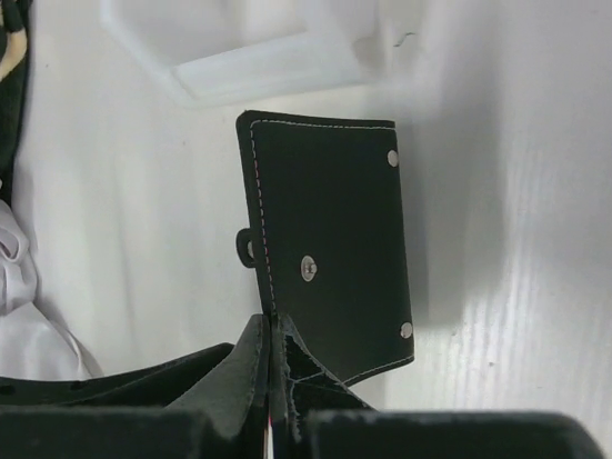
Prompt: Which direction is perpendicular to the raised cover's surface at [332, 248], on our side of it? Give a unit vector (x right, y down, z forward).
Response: (0.72, -0.03, -0.69)

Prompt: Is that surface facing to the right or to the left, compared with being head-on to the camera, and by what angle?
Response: Right by 49 degrees.

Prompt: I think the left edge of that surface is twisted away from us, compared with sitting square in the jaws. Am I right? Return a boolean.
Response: False

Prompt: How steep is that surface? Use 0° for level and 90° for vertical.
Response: 85 degrees.

